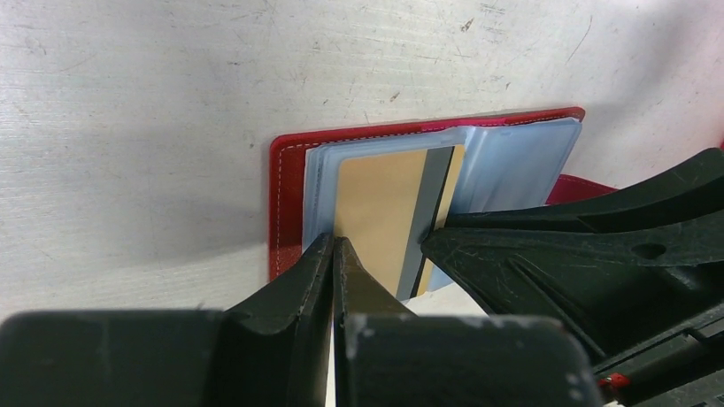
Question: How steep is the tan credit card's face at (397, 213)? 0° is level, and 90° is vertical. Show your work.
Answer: Normal (right, down, forward): (0.43, 0.52, -0.74)
Up: (0.46, 0.59, -0.66)
Result: 6 degrees

